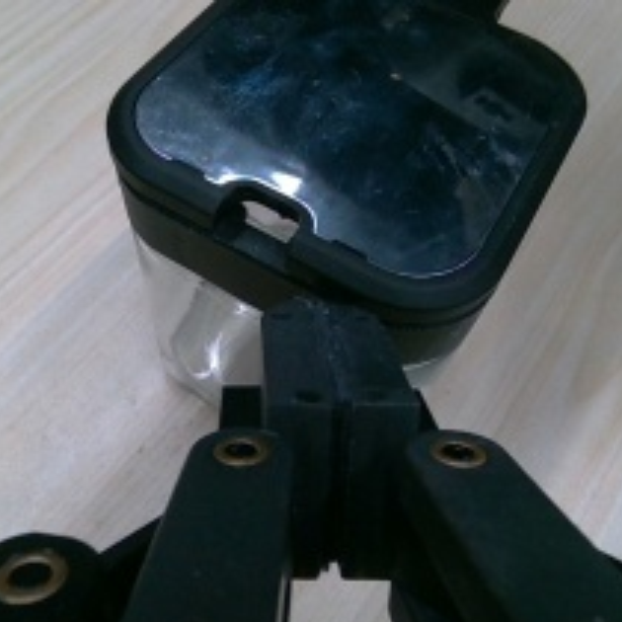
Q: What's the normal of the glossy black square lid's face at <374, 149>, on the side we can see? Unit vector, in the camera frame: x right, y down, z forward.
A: [0.11, -0.49, -0.86]
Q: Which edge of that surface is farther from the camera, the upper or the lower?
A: Upper
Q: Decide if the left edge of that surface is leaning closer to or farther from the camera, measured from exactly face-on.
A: Closer
